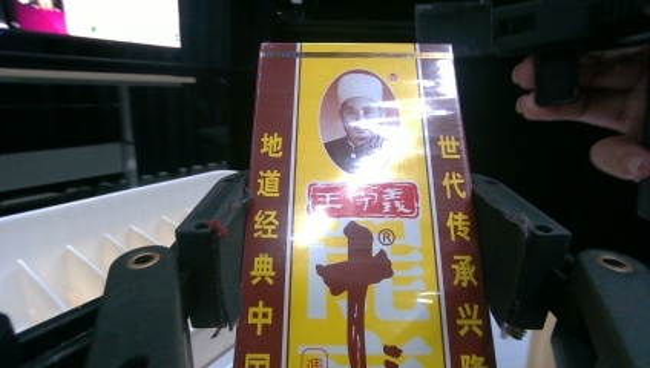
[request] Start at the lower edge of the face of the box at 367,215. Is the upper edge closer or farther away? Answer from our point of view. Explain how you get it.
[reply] Normal (right, down, forward): (-0.03, -0.34, -0.94)
Result: Farther away.
